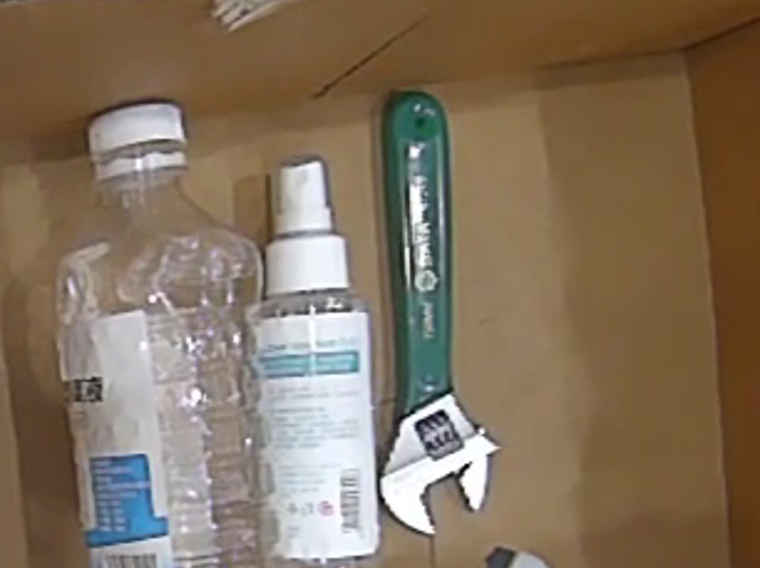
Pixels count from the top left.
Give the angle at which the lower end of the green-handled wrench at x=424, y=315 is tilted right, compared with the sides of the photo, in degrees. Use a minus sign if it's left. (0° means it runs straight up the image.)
4

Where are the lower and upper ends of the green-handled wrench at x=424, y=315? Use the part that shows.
x=437, y=531 and x=408, y=92

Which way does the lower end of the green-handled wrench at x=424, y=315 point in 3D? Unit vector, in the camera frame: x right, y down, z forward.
[0.09, 1.00, -0.01]

